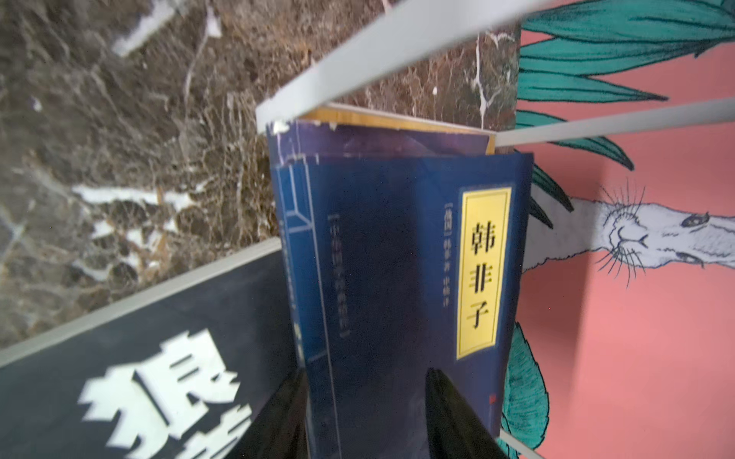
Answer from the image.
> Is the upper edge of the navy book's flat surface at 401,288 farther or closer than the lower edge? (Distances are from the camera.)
Closer.
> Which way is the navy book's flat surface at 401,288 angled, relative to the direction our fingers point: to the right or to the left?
To the right.
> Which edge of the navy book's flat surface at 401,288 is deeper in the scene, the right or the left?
The right edge.
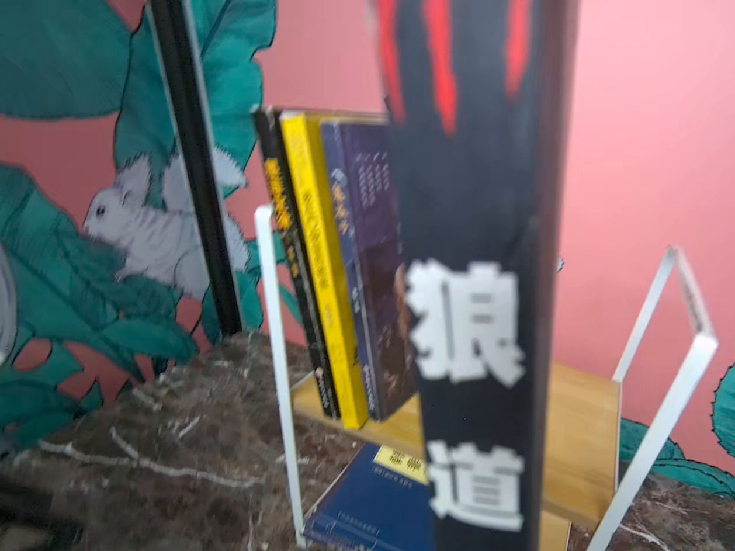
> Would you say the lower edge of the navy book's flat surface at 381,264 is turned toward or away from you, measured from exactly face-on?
Away from me.
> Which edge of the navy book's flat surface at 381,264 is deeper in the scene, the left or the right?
The right edge.
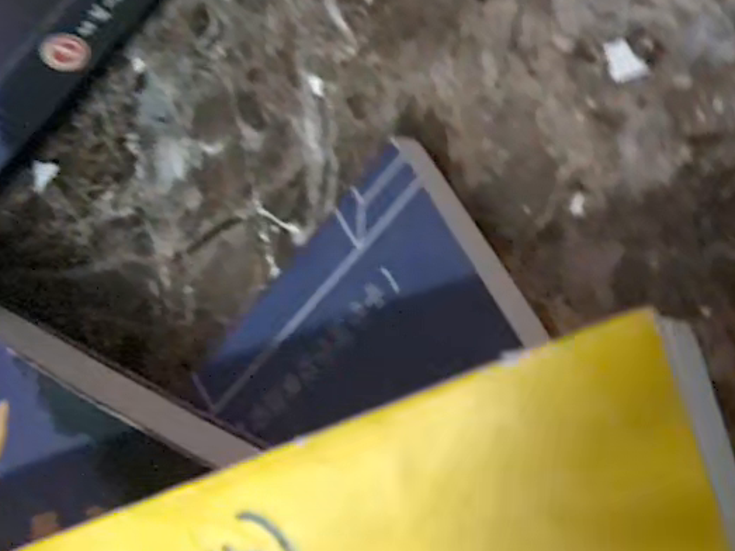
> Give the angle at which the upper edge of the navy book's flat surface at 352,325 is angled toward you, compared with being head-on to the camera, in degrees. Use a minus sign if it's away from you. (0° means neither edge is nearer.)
0
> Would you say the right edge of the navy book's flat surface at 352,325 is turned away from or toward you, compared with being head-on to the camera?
Toward me.
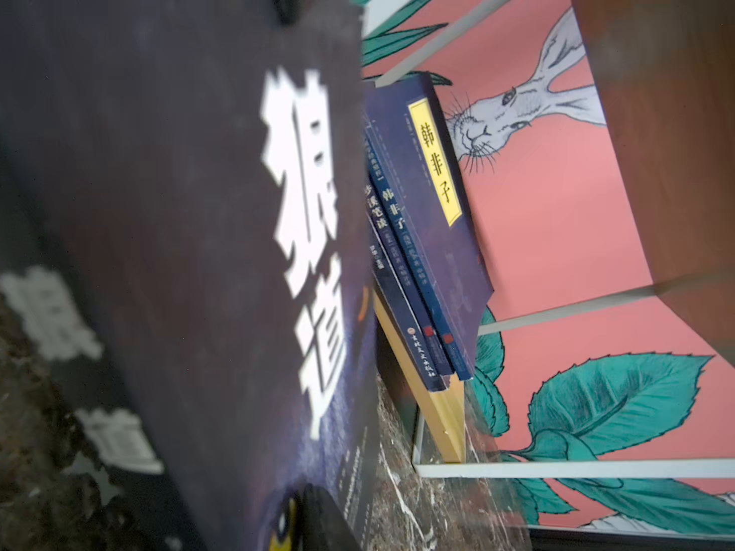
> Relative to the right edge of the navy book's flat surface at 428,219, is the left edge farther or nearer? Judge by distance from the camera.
Nearer.
